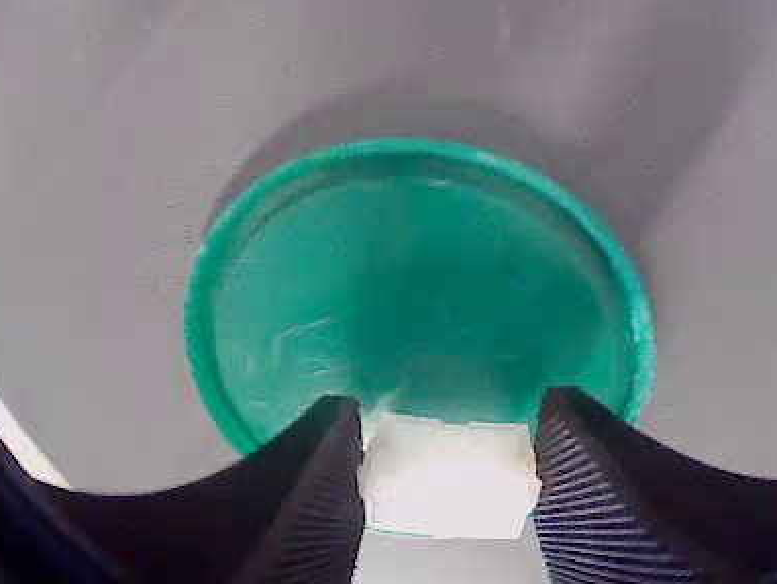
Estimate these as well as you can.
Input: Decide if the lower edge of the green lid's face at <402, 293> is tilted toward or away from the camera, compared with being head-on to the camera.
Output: Away.
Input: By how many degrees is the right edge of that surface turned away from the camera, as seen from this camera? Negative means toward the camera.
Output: -6
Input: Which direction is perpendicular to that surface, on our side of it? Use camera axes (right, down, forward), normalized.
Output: (-0.12, 0.30, -0.94)
